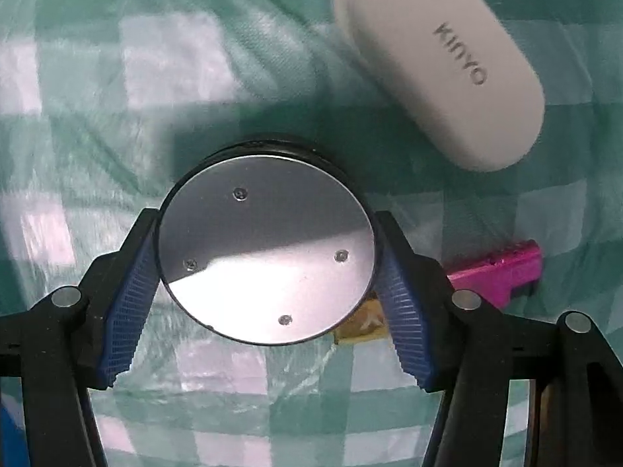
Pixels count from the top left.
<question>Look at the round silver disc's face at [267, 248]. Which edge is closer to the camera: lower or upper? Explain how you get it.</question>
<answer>Normal (right, down, forward): x=0.03, y=0.41, z=-0.91
Result: The upper edge.</answer>
